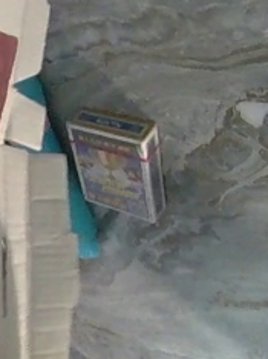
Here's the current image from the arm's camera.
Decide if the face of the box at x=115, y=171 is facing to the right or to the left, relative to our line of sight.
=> left
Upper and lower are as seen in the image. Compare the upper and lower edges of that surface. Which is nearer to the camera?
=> the upper edge
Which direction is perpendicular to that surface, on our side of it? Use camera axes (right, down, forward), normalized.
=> (-0.47, 0.68, -0.56)
